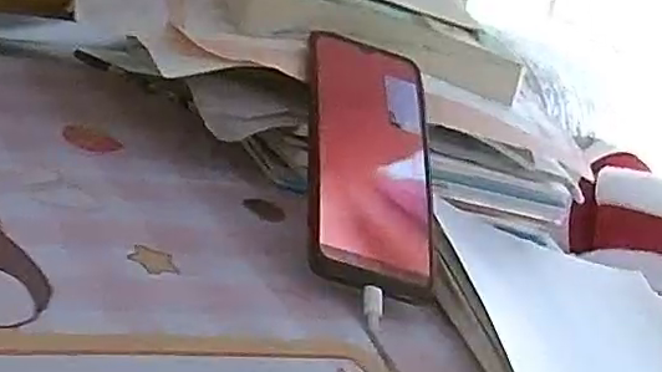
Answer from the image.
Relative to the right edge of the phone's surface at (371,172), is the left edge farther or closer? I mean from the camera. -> Closer.
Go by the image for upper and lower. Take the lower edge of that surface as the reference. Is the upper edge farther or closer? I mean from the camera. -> Farther.
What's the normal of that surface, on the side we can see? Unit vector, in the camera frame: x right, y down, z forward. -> [0.38, -0.50, -0.78]
